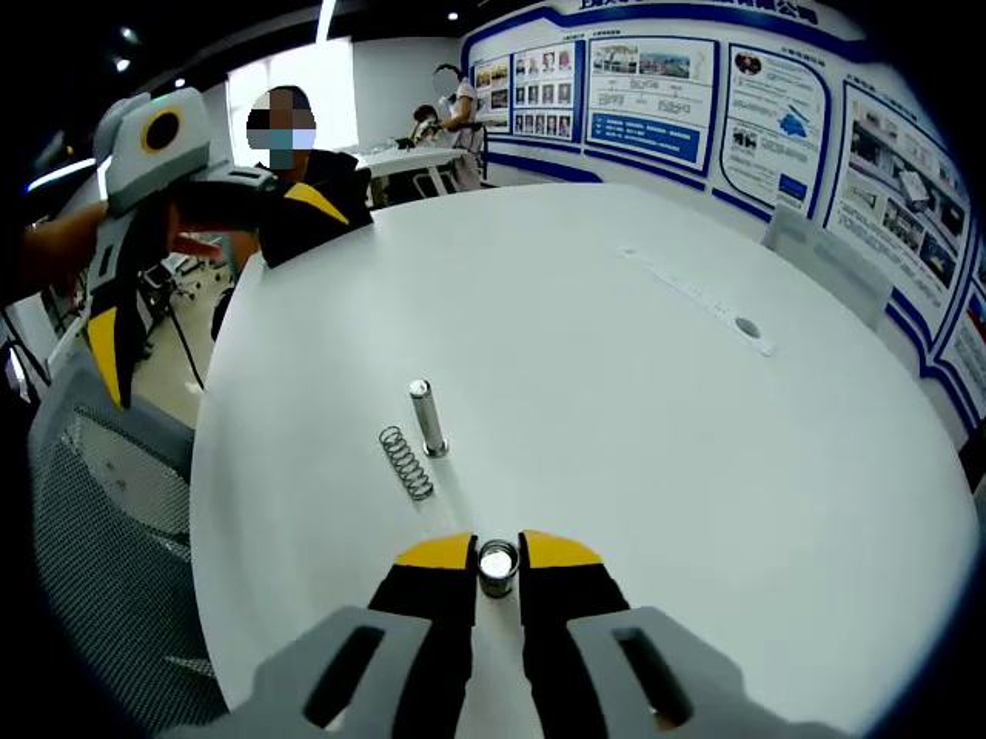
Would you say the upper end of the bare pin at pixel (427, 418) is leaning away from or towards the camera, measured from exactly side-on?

Towards.

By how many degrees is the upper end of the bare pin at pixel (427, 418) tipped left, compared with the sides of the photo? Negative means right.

15

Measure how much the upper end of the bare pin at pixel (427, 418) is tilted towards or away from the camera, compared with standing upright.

0°.

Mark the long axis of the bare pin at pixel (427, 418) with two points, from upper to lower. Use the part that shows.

(417, 379) and (438, 458)

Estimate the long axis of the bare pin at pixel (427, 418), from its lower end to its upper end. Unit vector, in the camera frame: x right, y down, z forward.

[-0.01, -0.72, -0.69]

